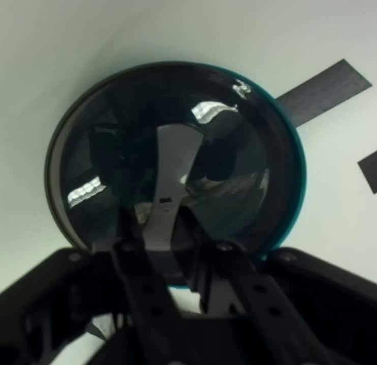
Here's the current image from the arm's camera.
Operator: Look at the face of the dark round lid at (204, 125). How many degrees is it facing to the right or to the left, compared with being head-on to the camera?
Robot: 7° to the right.
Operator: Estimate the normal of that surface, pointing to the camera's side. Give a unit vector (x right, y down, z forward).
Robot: x=0.07, y=0.23, z=-0.97
